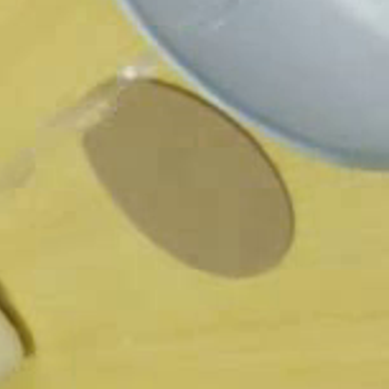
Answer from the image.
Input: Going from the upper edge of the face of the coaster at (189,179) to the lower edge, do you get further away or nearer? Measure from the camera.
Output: further away
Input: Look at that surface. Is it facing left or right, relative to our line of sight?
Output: left
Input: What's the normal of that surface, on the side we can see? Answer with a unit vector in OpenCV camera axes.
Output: [-0.61, 0.49, -0.62]
